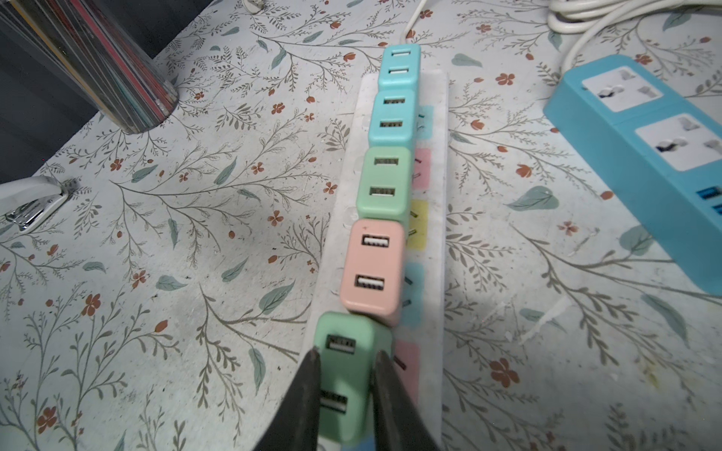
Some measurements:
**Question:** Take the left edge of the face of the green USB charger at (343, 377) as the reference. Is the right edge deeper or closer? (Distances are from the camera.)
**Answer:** Closer

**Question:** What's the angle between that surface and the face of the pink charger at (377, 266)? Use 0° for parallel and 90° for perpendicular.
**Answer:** 0 degrees

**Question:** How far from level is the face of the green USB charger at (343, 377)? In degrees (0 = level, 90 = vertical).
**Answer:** 0 degrees

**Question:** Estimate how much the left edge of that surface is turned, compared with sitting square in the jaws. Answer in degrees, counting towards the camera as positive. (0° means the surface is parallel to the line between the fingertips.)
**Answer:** -12

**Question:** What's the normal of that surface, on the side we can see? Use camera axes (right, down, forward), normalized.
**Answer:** x=-0.16, y=-0.43, z=-0.89

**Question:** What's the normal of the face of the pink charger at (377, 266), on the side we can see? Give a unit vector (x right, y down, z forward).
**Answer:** x=-0.16, y=-0.43, z=-0.89

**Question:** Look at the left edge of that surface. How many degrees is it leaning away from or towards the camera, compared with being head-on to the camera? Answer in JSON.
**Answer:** {"direction": "away", "degrees": 6}

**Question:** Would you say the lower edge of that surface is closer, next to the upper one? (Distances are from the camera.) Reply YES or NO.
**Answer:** YES

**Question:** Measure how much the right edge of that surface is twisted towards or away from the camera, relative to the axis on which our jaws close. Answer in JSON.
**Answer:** {"direction": "towards", "degrees": 12}

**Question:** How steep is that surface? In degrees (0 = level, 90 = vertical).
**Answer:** 0 degrees

